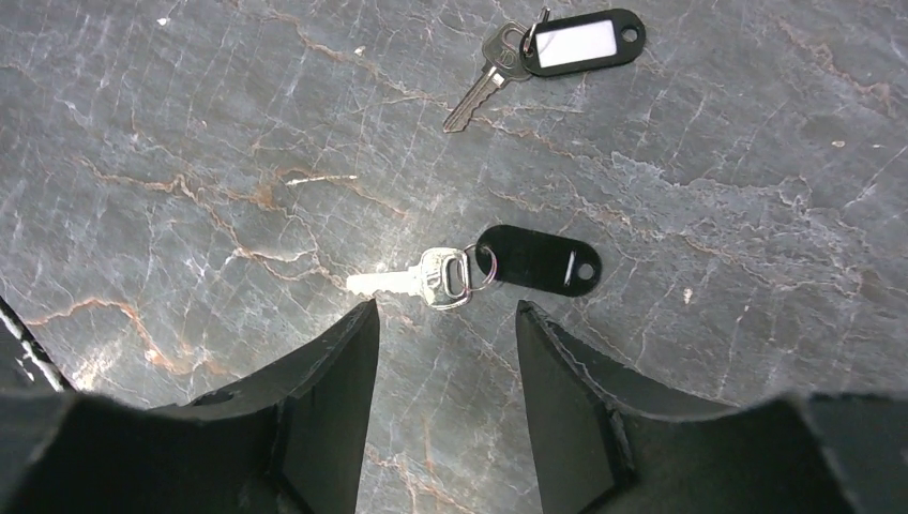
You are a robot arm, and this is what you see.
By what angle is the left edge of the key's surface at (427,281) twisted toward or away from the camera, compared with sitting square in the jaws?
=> 12° away from the camera
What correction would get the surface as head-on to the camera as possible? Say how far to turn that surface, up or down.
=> 0°
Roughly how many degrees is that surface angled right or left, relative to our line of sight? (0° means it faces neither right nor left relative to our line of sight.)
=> 15° left
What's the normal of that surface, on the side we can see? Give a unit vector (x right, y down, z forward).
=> x=-0.21, y=-0.05, z=-0.98
